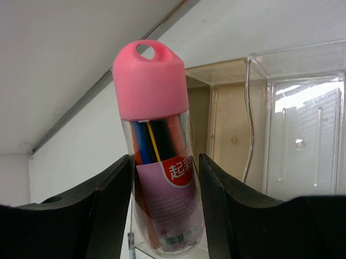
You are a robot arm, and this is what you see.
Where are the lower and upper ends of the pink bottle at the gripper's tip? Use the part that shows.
(x=174, y=257) and (x=147, y=39)
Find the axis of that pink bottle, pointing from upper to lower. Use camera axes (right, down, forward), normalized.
x=0.10, y=0.97, z=0.22
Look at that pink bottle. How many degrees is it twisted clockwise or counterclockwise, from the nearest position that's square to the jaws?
Counterclockwise by 6°.
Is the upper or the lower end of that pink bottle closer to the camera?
The upper end.
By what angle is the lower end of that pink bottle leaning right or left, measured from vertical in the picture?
Right by 7°.
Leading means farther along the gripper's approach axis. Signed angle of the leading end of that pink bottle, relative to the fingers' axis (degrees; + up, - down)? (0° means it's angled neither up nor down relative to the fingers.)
53
